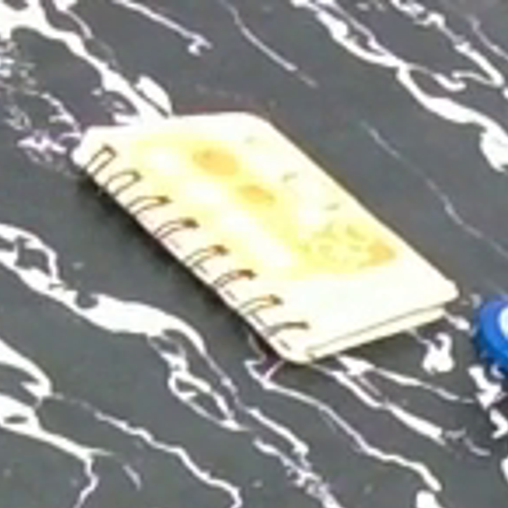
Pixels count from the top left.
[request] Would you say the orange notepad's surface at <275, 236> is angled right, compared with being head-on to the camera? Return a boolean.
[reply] True
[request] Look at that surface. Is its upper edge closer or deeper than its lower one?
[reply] Deeper.
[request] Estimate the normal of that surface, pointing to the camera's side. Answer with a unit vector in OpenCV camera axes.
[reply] (0.26, -0.77, -0.58)
